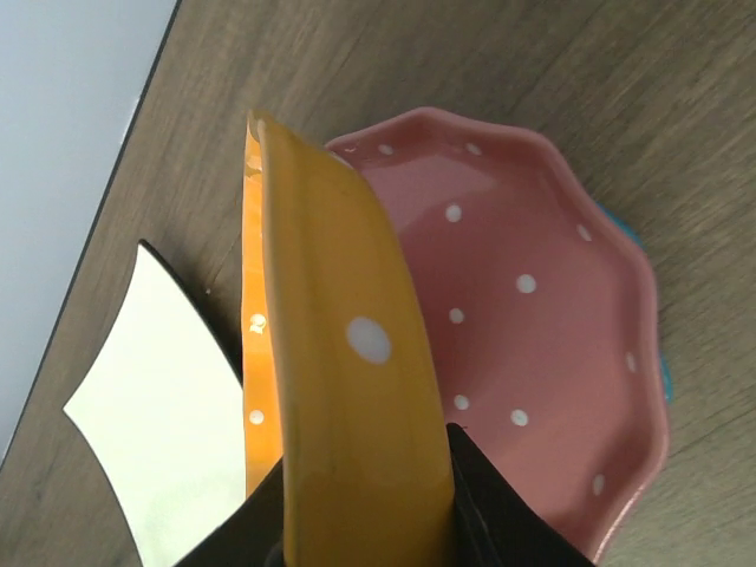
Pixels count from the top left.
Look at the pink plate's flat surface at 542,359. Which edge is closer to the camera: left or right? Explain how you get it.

Normal (right, down, forward): x=-0.62, y=-0.01, z=-0.78
Result: Right.

